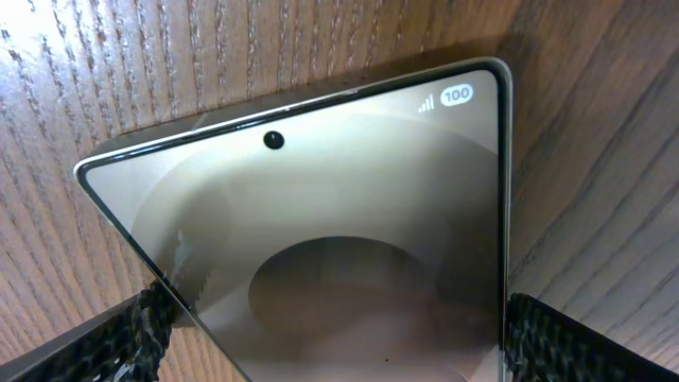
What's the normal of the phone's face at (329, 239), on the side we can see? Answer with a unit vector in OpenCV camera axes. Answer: (-0.01, 0.55, -0.84)
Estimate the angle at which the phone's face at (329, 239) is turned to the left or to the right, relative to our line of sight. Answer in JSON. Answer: {"direction": "left", "degrees": 3}
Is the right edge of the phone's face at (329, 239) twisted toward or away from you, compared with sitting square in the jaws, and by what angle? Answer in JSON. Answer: {"direction": "none", "degrees": 0}
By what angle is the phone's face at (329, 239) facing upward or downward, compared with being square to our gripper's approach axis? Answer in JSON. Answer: {"direction": "down", "degrees": 7}
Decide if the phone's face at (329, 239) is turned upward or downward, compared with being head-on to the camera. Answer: Down.
